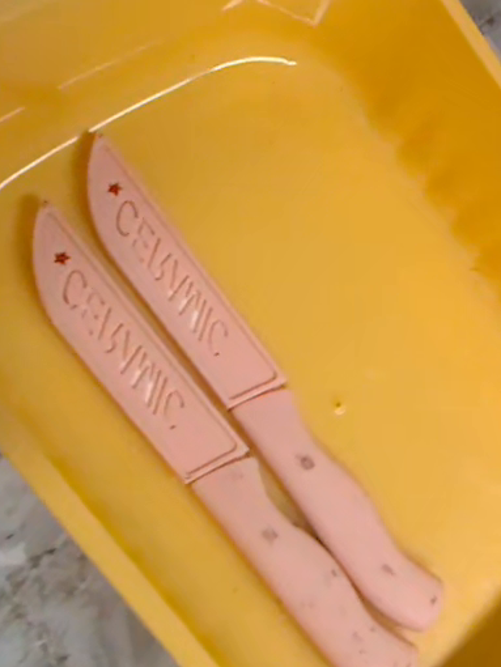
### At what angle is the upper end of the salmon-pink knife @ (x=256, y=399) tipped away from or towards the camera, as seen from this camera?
0°

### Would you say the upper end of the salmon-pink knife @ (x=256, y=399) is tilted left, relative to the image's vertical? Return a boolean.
true

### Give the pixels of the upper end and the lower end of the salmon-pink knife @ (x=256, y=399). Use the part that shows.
(x=74, y=149) and (x=424, y=630)

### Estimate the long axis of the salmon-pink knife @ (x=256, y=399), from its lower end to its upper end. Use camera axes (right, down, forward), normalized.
(-0.58, -0.81, 0.05)

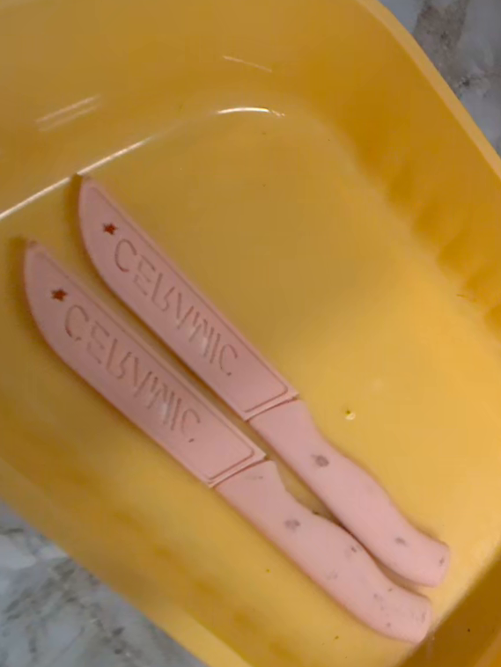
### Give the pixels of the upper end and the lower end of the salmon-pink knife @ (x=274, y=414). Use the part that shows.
(x=62, y=190) and (x=436, y=586)

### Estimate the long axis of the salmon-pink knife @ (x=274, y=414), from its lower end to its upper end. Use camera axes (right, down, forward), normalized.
(-0.63, -0.76, 0.16)

